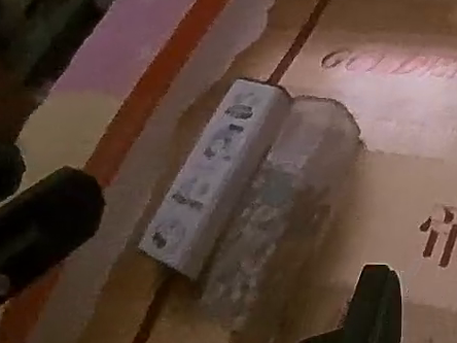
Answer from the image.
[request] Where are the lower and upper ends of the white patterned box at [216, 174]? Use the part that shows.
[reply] [166, 268] and [269, 81]
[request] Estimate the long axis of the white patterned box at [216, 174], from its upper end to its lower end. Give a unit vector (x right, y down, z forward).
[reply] (-0.48, 0.84, -0.24)
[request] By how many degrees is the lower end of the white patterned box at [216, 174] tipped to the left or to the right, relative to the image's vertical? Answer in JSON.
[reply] {"direction": "left", "degrees": 29}
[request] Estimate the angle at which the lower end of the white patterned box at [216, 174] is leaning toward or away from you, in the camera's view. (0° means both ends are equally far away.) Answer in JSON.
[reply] {"direction": "toward", "degrees": 13}
